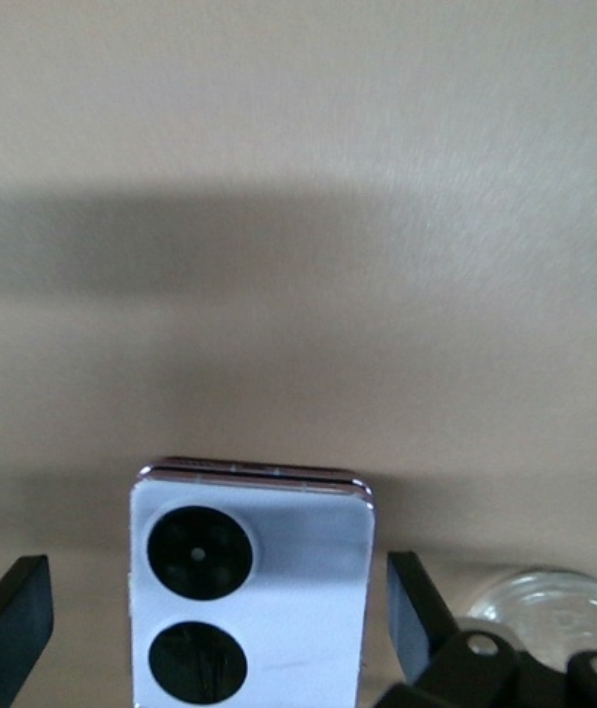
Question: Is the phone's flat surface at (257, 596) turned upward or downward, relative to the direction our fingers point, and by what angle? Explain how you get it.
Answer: Normal (right, down, forward): (0.01, 0.19, -0.98)
Fingers: (-0.08, -0.11, 0.99)
Result: 5° downward

